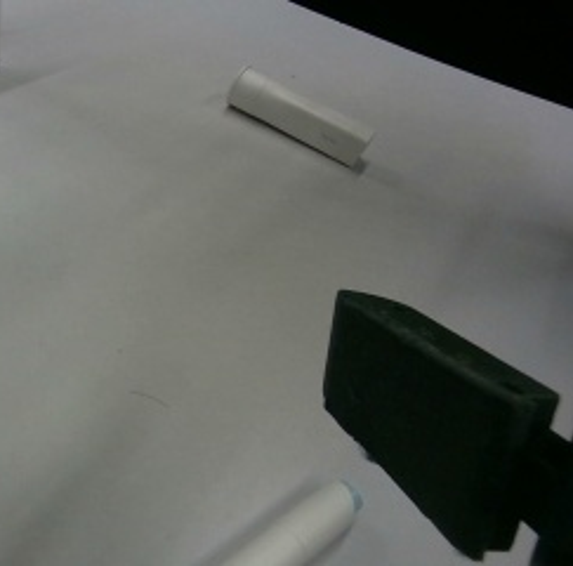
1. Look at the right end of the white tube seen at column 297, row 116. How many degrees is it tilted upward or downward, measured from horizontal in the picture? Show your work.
Ends: right column 364, row 149; left column 232, row 86
Result: down by 25 degrees
